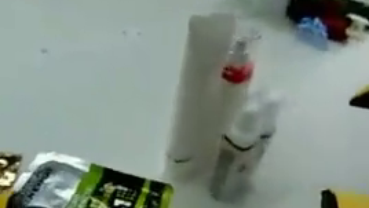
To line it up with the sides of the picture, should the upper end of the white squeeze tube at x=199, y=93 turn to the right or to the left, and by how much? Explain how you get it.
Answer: Ends: upper x=210, y=11; lower x=186, y=175
Result: turn it 8 deg left
